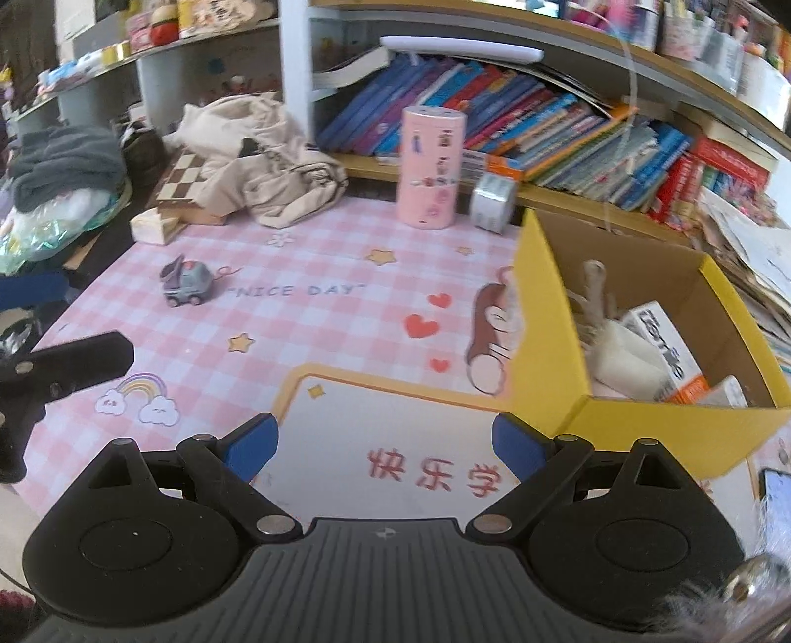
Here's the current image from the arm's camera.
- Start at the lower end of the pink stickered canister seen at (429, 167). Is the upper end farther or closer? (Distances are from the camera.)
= closer
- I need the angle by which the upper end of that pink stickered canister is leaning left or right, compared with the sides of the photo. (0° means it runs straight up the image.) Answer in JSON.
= {"direction": "right", "degrees": 3}
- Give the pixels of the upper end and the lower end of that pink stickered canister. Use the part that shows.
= (432, 106) and (426, 229)
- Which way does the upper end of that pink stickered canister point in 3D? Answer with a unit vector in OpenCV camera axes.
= x=0.01, y=-0.75, z=-0.66
